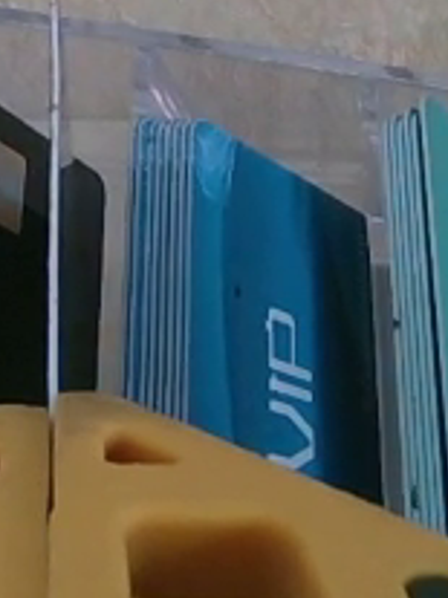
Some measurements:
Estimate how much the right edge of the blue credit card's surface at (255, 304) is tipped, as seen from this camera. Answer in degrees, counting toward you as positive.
-59

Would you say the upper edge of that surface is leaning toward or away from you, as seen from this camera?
away from me

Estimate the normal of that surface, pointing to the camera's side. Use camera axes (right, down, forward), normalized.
[0.84, -0.11, -0.54]

